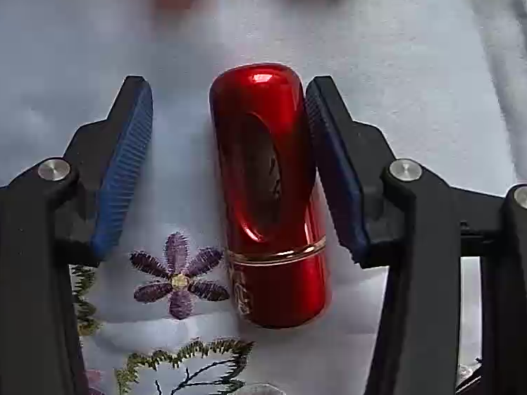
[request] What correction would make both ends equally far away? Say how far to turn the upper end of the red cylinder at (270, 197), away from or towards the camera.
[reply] Turn it 9 degrees away from the camera
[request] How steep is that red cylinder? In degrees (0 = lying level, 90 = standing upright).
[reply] 6 degrees
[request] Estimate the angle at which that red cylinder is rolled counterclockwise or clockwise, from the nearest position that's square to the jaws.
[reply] 6 degrees counterclockwise
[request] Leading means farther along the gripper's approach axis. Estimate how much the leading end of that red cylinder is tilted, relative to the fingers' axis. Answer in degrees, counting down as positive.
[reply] -52
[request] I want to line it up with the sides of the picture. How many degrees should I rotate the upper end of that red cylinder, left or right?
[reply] Turn it 5 degrees right
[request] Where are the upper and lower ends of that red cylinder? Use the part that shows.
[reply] (257, 63) and (282, 328)
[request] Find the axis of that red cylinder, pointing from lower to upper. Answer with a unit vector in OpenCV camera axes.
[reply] x=-0.10, y=-0.99, z=-0.13
